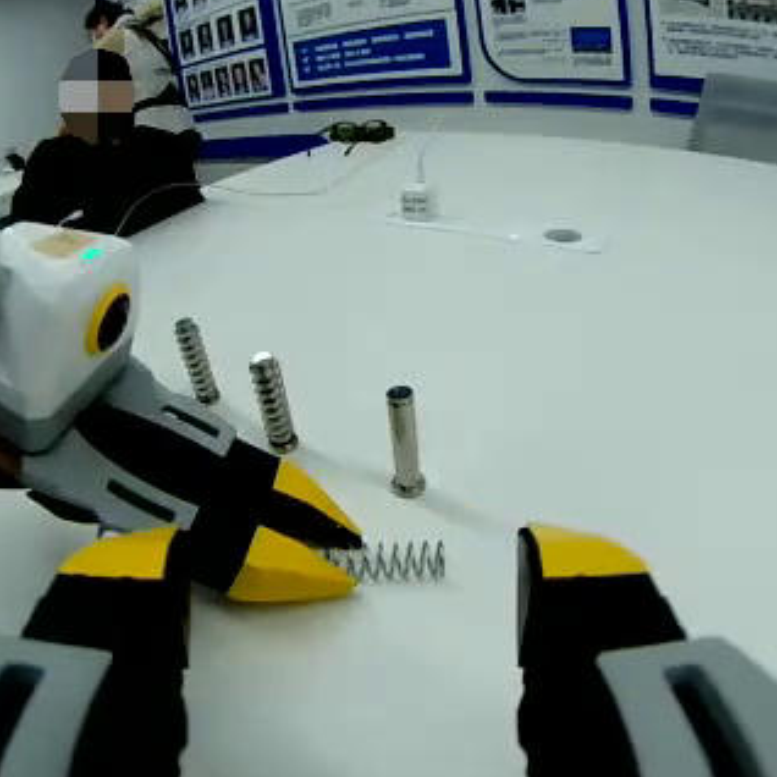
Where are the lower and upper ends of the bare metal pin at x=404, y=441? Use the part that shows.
x=409, y=497 and x=398, y=384

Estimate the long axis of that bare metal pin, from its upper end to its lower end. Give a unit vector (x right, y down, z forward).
[0.09, 0.80, 0.59]

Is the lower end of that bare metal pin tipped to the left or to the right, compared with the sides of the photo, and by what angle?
5° right

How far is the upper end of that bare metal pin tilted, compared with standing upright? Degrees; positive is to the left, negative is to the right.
0

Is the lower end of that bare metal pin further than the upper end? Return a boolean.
true

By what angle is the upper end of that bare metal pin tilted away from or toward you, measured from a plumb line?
0°

